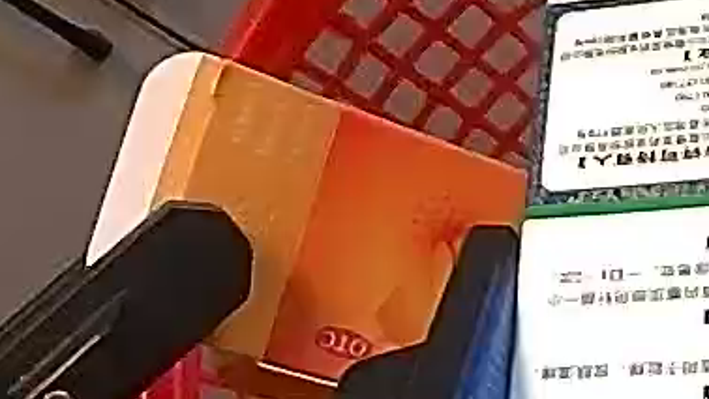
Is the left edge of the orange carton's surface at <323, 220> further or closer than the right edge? Closer
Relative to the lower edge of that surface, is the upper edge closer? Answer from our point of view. Yes
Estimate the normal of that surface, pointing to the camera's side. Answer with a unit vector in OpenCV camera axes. (0.34, 0.14, -0.93)
